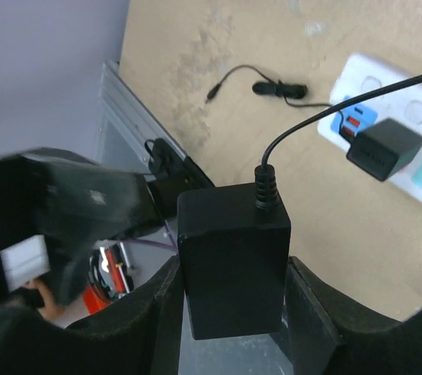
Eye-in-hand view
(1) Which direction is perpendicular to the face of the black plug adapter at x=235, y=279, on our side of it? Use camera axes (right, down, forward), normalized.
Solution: [0.00, 0.55, -0.83]
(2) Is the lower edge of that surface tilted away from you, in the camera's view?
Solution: yes
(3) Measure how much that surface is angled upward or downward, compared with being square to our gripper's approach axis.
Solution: up by 12 degrees
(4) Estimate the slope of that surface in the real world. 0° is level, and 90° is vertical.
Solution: 49 degrees
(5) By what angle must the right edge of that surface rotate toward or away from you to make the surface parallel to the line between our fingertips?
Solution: turn it toward me by 4 degrees
